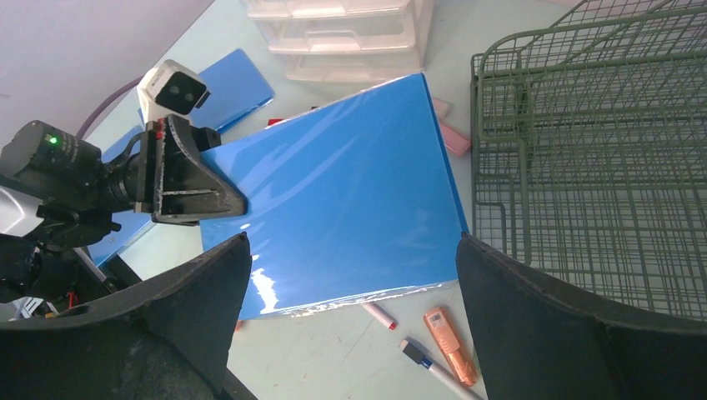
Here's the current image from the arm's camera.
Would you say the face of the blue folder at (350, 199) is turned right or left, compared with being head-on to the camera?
Left.
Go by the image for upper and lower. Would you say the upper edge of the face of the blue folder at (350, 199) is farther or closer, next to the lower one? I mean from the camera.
Farther.
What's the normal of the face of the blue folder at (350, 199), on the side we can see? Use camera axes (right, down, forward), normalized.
[-0.35, -0.14, -0.92]
